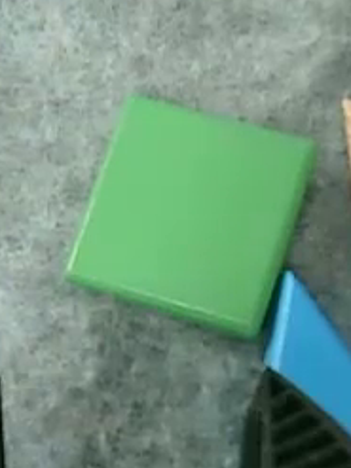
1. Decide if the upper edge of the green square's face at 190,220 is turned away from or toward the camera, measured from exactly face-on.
Away from the camera
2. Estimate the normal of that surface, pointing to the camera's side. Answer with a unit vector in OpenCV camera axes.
[-0.01, -0.24, -0.97]
